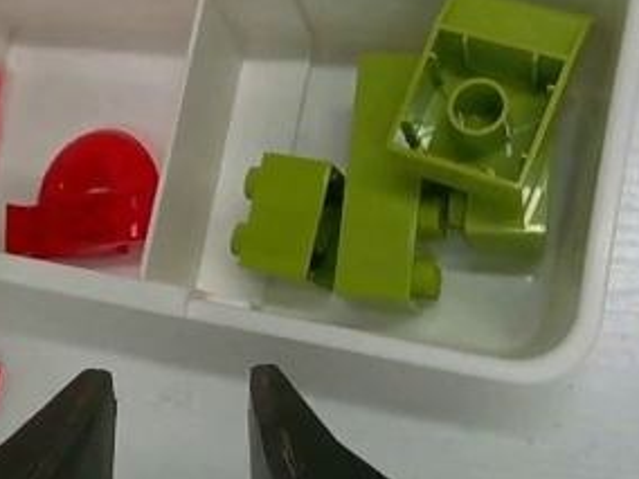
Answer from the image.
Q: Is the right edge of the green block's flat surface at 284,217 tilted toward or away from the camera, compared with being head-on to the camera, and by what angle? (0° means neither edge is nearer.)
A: 16 degrees toward the camera
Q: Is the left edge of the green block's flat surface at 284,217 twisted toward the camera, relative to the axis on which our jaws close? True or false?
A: false
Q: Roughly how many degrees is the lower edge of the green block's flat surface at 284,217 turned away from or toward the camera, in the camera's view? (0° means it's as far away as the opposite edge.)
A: 12 degrees toward the camera
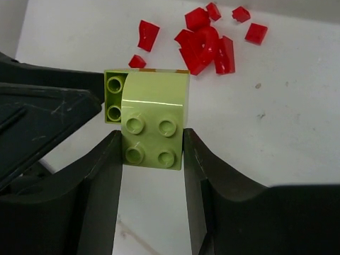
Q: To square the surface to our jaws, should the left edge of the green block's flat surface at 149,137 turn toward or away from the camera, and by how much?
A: turn it 6 degrees toward the camera
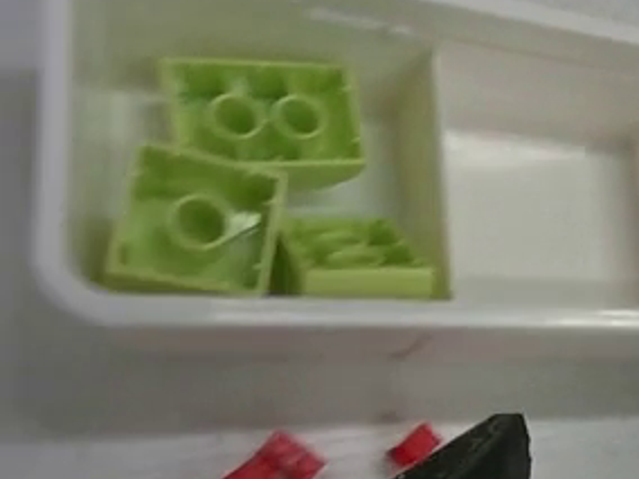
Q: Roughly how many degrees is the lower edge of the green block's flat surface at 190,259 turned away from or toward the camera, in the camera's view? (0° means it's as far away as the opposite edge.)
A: 19 degrees toward the camera
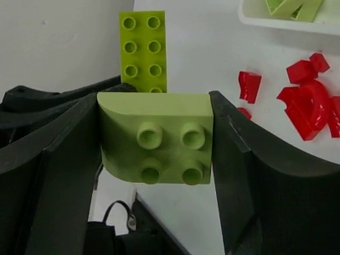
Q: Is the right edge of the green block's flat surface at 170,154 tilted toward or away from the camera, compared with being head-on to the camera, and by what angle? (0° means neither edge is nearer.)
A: 4 degrees toward the camera
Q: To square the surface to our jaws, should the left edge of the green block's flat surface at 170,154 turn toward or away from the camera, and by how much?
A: turn it 4 degrees toward the camera
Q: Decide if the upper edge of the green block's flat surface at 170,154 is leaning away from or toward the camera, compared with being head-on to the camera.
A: toward the camera
